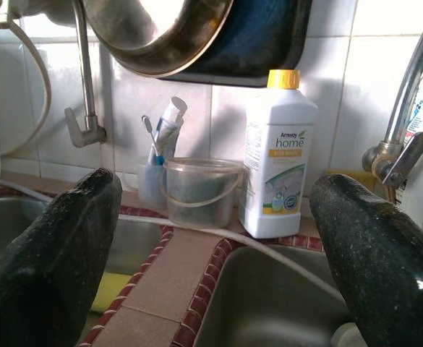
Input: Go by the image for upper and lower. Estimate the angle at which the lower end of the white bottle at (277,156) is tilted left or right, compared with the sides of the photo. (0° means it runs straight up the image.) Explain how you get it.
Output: Ends: lower (267,239); upper (287,70)
Result: 7 degrees left.
